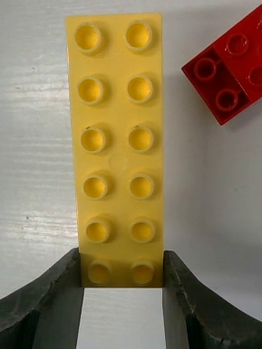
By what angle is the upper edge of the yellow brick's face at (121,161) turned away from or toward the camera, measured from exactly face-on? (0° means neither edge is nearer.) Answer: 6 degrees toward
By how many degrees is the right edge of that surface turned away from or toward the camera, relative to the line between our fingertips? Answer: 2 degrees toward
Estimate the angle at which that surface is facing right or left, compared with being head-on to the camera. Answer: 5 degrees left
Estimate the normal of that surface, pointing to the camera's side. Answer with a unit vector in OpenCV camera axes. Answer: x=-0.07, y=0.14, z=-0.99
